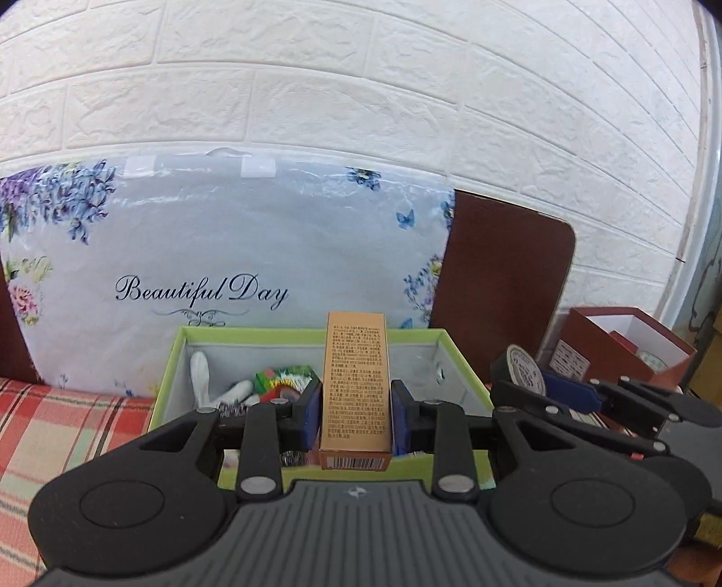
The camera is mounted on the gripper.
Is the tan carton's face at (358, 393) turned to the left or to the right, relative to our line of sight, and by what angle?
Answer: 3° right
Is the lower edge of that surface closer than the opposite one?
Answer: yes
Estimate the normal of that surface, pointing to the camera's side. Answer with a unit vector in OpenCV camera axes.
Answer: [0.05, -0.73, -0.68]
